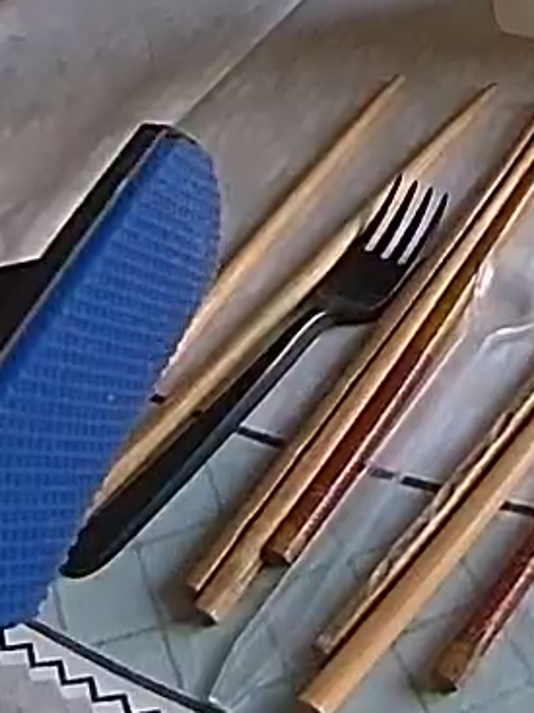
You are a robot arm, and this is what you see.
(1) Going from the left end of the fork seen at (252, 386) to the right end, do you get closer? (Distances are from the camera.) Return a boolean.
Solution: False
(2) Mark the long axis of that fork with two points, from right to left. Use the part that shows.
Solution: (443, 194) and (61, 570)
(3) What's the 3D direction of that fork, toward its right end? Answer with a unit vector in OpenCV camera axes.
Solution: (0.66, -0.65, 0.37)
